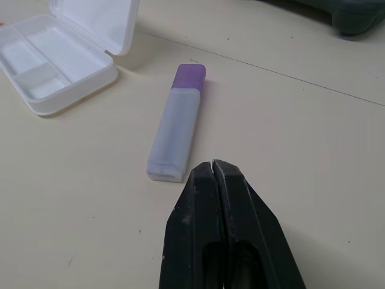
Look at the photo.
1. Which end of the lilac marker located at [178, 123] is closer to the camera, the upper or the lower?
Lower
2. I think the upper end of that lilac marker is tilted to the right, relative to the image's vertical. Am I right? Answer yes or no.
Yes
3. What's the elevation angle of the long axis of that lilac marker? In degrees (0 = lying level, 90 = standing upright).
5°
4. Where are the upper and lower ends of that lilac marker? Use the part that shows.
[195, 62] and [162, 182]
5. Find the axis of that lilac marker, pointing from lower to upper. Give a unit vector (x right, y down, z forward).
x=0.18, y=-0.82, z=0.55
